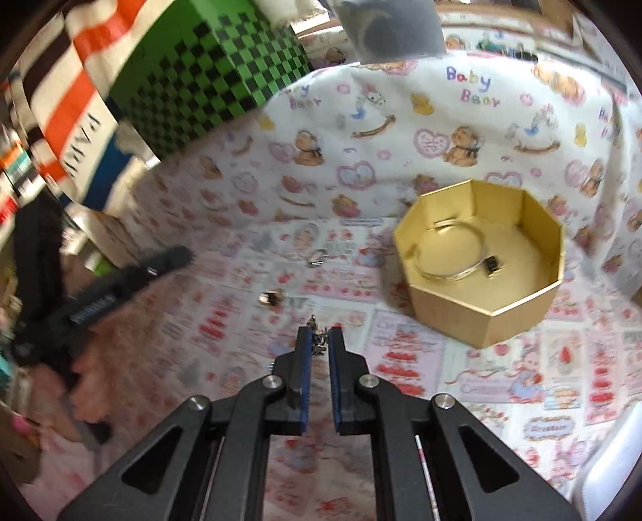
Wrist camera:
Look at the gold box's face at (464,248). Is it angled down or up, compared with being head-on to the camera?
Up
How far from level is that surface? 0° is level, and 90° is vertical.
5 deg
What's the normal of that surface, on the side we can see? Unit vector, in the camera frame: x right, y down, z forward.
[-0.40, -0.65, -0.64]
